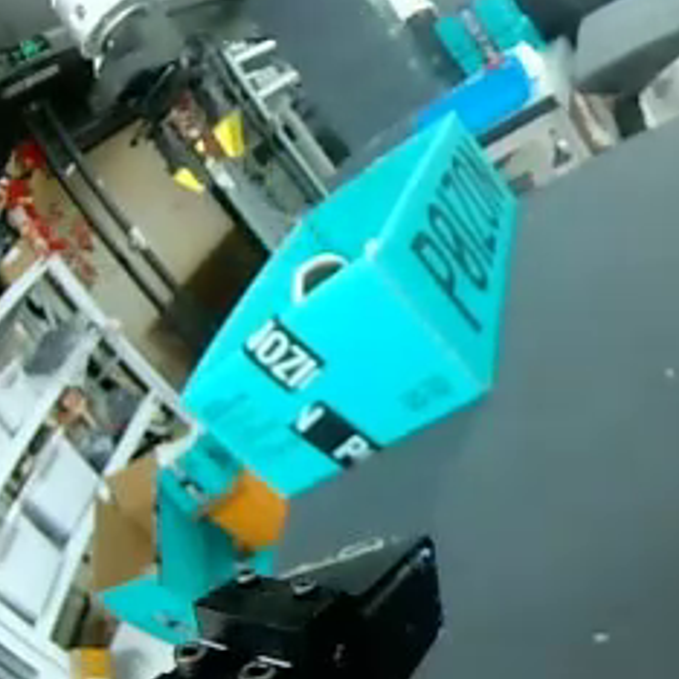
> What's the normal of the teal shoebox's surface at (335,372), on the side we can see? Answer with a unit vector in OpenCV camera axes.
(-0.28, 0.59, -0.76)
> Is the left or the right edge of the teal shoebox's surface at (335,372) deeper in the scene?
Left
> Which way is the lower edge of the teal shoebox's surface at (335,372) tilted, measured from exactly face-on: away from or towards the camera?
Away
